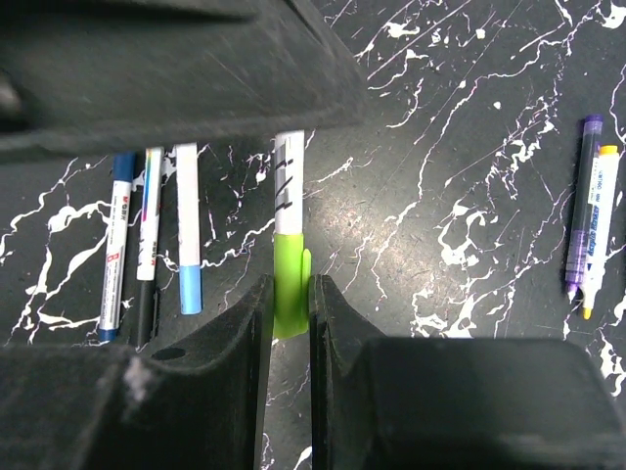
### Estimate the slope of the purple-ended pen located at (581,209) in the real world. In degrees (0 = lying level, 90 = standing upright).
0°

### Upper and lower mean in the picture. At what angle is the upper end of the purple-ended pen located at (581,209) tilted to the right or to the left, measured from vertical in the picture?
6° right

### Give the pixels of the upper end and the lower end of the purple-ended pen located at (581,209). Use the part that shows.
(592,114) and (571,300)

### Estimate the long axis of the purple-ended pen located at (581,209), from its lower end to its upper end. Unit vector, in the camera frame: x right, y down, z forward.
(0.12, -0.99, 0.02)

